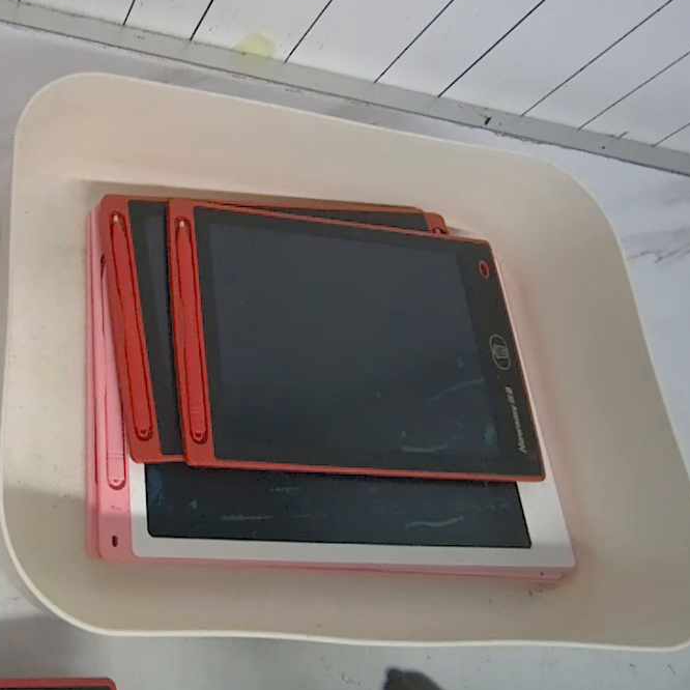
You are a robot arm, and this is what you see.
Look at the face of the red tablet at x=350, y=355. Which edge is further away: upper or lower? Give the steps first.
Normal (right, down, forward): (0.60, -0.30, -0.74)
Result: upper
